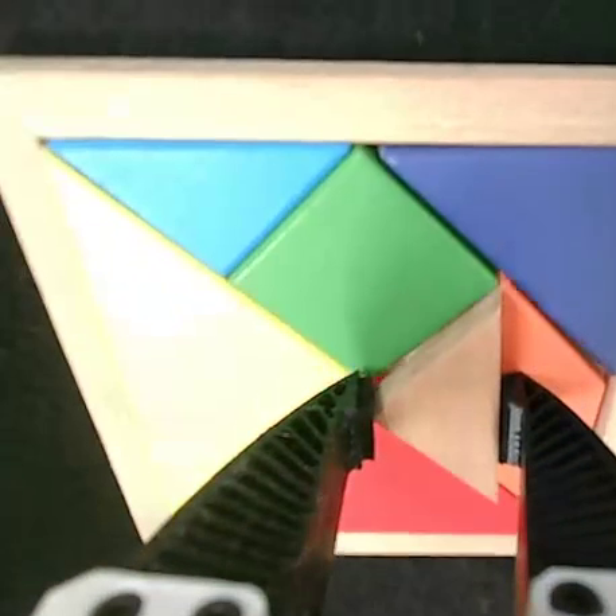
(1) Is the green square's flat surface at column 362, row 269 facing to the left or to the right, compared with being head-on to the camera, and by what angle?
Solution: 10° to the left.
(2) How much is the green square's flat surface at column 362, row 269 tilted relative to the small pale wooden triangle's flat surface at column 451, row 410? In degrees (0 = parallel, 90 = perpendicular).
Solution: 2°.
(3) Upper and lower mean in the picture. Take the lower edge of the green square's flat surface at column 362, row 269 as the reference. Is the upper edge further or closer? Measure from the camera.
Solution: Closer.
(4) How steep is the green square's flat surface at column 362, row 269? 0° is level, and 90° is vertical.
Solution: 3°.
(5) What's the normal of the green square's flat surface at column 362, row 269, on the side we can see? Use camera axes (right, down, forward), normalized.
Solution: x=-0.21, y=0.57, z=-0.79
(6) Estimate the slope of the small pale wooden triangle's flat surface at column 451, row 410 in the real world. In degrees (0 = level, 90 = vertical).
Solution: 3°.
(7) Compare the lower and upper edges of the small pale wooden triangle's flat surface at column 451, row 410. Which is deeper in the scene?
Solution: The lower edge.
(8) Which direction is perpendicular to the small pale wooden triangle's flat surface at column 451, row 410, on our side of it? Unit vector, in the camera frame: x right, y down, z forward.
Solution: x=-0.22, y=0.55, z=-0.81
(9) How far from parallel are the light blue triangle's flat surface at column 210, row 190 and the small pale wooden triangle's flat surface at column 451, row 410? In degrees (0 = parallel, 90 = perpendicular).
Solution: 1°.
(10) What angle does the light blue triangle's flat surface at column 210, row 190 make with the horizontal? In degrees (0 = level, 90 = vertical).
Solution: 2°.
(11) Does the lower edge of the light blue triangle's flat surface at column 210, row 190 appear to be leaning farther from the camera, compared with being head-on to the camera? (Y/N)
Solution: Y
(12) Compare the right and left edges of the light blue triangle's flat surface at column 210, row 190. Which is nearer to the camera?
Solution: The right edge.
